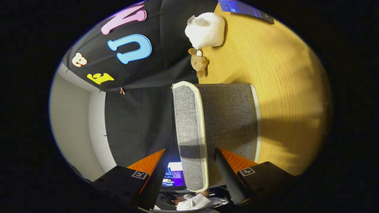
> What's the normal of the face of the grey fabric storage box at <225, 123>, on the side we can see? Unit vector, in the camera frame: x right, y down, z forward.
x=0.13, y=-0.18, z=-0.98
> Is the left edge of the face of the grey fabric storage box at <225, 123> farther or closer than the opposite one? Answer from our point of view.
closer
